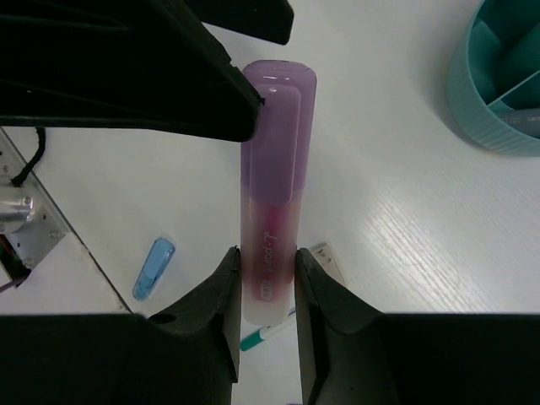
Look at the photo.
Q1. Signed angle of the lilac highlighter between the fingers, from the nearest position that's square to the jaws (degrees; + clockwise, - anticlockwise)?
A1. 6

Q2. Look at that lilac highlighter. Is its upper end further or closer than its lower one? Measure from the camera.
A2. Closer

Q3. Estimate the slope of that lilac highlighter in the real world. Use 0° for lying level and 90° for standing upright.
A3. 32°

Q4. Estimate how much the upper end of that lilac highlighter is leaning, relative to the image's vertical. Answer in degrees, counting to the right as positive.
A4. 7

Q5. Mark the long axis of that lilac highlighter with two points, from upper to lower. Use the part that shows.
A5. <288, 61> and <257, 328>

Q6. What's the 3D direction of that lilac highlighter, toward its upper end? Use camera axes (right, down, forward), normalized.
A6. x=0.09, y=-0.83, z=-0.55

